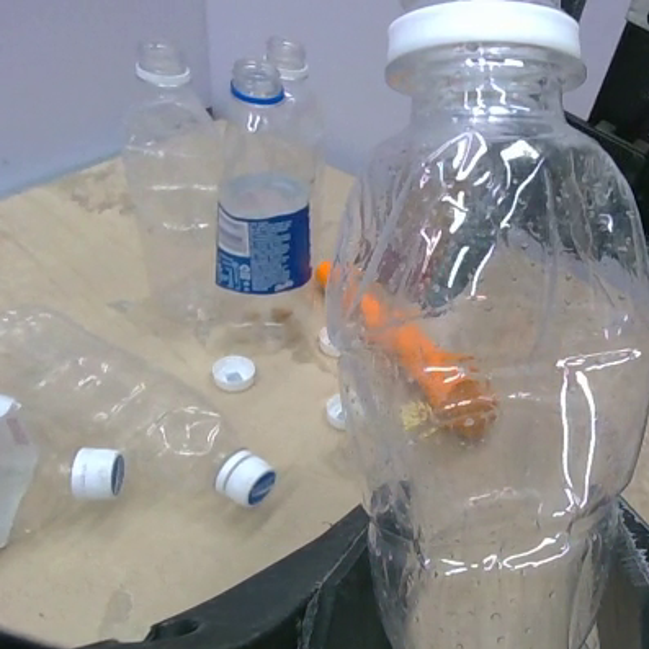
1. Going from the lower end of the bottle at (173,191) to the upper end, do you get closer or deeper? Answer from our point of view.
closer
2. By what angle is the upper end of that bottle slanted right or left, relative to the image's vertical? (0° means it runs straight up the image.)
4 degrees left
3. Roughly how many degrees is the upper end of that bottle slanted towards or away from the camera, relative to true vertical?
6 degrees away from the camera
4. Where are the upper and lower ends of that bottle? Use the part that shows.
(164,42) and (181,324)
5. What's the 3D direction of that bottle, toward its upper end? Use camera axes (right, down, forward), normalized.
x=0.09, y=-0.83, z=-0.55
